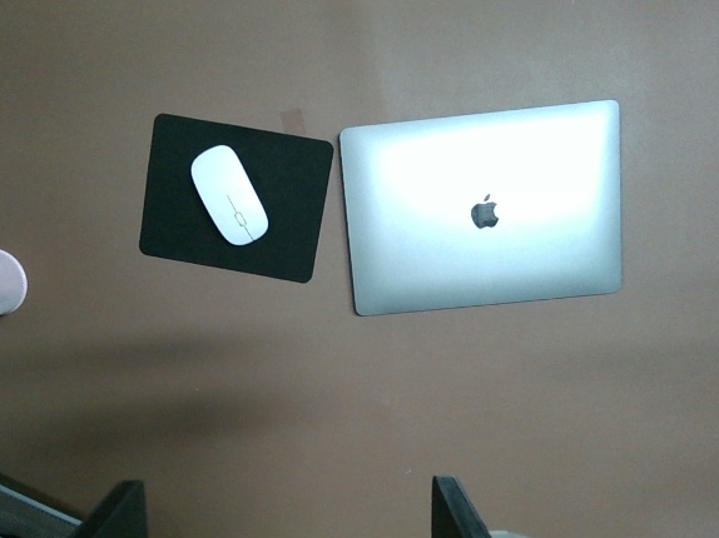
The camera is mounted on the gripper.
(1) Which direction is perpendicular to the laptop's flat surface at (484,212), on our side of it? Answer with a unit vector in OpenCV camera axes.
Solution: [0.04, 0.08, -1.00]
